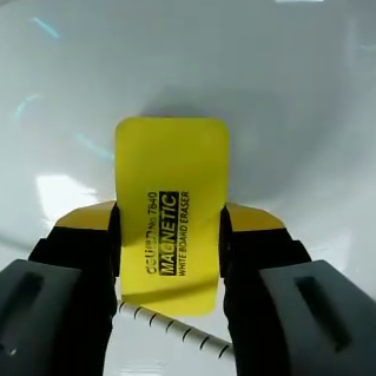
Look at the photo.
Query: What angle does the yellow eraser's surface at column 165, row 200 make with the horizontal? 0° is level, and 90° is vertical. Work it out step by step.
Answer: Normal (right, down, forward): (0.08, 0.24, -0.97)
Up: (0.06, 0.29, -0.96)
Result: 3°
